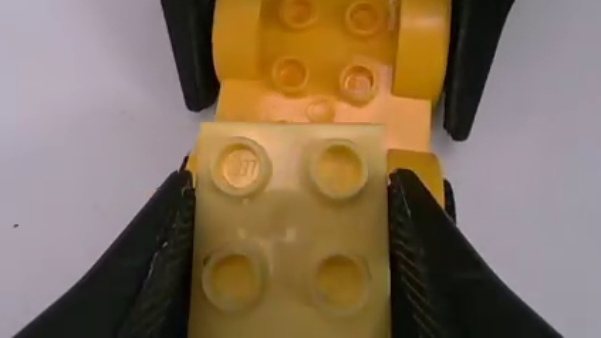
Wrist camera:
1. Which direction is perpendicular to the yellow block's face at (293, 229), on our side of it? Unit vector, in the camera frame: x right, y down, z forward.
[-0.05, -0.08, -1.00]
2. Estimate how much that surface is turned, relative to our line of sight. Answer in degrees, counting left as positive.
4
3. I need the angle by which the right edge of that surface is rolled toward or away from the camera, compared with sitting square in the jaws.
toward the camera by 5°
